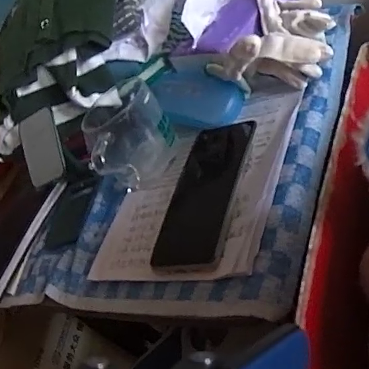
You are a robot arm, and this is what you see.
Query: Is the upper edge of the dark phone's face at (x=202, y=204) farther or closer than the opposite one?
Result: Farther.
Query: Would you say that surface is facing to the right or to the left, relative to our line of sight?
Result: Left.
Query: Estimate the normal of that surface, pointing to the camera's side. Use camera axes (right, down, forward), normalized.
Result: (-0.51, -0.63, -0.59)
